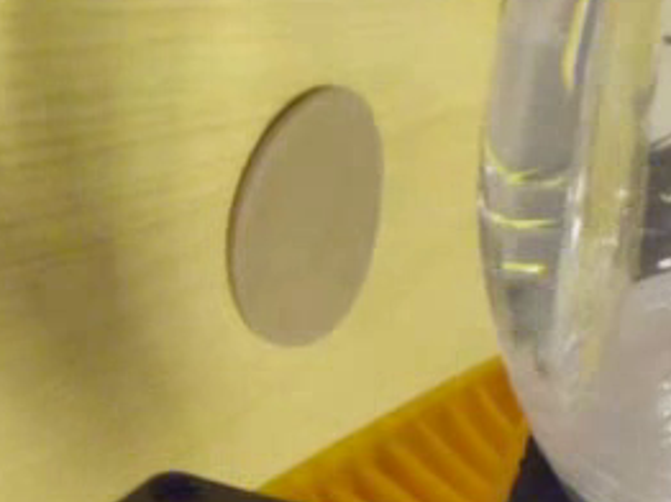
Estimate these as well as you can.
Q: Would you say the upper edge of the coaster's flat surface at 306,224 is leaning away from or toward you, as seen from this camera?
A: toward
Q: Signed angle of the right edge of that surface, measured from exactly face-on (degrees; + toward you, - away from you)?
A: -58
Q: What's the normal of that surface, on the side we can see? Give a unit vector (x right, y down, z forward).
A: (0.85, 0.23, -0.47)
